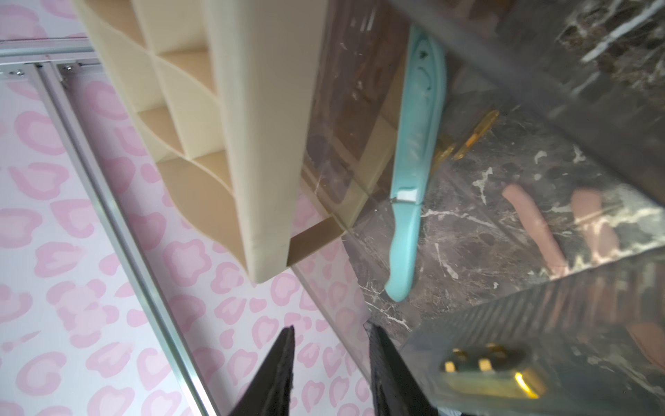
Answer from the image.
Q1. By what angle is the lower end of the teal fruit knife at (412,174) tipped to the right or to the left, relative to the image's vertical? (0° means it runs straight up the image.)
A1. 7 degrees left

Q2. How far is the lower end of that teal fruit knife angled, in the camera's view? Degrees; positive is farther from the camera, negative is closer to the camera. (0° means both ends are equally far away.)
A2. 30

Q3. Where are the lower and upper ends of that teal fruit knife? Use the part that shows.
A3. (396,301) and (431,22)

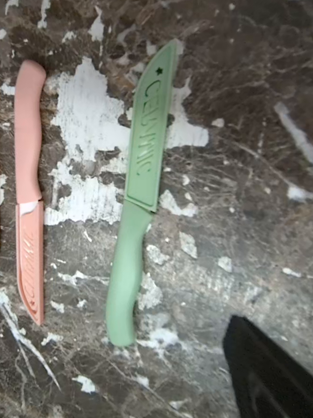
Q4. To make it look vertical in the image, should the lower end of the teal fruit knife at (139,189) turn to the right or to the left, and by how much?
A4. turn it 9 degrees right

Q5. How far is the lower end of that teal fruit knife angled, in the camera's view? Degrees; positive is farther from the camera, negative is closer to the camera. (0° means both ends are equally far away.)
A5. 17

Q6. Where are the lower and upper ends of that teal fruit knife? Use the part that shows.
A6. (115,345) and (162,40)

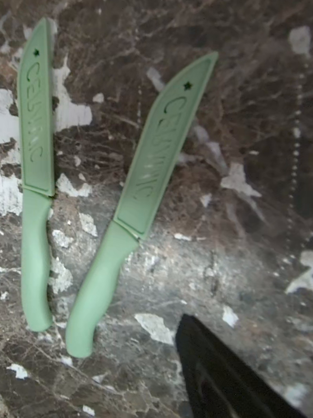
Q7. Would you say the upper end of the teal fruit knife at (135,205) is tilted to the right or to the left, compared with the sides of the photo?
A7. right

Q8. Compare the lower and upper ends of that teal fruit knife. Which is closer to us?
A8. upper

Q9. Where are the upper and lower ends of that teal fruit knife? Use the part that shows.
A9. (203,49) and (69,354)

